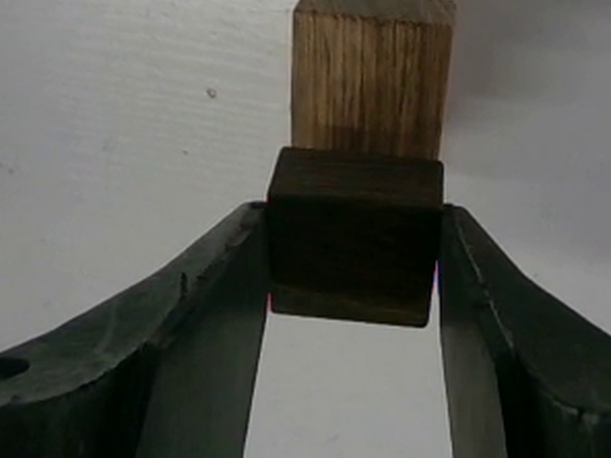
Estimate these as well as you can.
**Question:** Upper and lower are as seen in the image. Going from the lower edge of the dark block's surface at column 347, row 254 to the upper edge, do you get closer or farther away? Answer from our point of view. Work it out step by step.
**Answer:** Normal (right, down, forward): [-0.13, 0.57, -0.81]
Result: Closer

